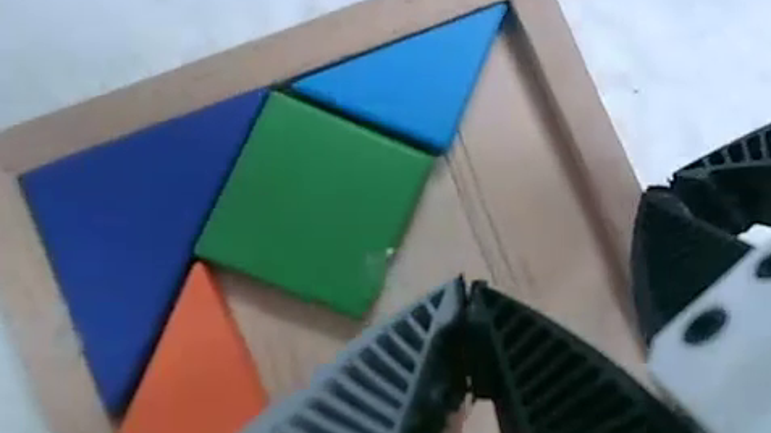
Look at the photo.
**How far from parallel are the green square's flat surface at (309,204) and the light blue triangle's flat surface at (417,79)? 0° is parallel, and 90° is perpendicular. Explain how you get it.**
Normal (right, down, forward): (-0.05, -0.04, -1.00)
Other normal: (-0.02, -0.11, -0.99)
Result: 5°

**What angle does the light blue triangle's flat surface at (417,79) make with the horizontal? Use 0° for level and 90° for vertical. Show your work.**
Normal (right, down, forward): (-0.02, -0.11, -0.99)
Up: (-0.04, -0.07, -1.00)
Result: 3°

